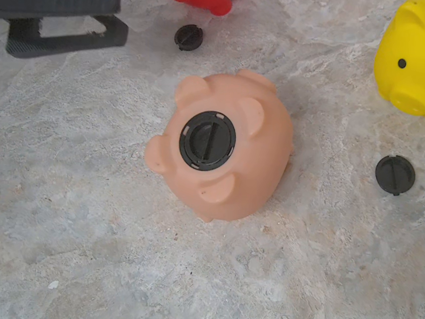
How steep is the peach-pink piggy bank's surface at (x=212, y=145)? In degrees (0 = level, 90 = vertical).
12 degrees
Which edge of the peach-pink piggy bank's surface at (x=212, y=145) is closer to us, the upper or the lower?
lower
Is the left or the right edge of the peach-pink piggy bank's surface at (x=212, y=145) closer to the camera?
right
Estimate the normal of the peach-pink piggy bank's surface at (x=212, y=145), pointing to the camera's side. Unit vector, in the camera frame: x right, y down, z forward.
(-0.34, -0.24, -0.91)
